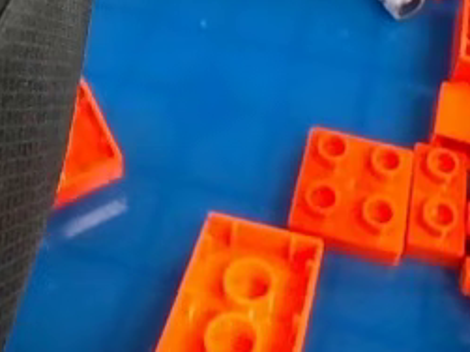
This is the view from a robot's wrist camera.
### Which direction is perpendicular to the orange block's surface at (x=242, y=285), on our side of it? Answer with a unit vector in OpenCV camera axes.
[0.13, -0.65, -0.75]

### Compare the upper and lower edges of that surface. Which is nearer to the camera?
lower

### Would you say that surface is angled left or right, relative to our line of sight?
right

